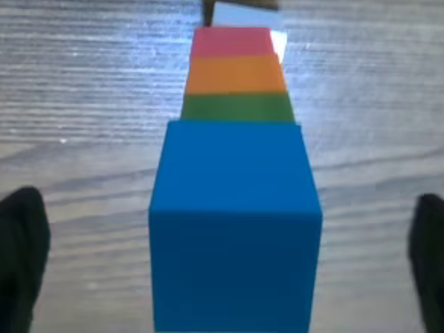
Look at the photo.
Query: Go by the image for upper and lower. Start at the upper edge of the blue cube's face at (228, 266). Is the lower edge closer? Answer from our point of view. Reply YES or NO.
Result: NO
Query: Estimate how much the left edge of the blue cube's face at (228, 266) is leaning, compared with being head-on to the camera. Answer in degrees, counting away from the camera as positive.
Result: 4
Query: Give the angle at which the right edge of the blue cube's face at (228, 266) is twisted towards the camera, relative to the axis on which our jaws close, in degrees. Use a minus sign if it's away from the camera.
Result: 2
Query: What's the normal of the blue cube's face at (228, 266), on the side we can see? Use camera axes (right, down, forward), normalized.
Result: [-0.06, 0.48, -0.87]
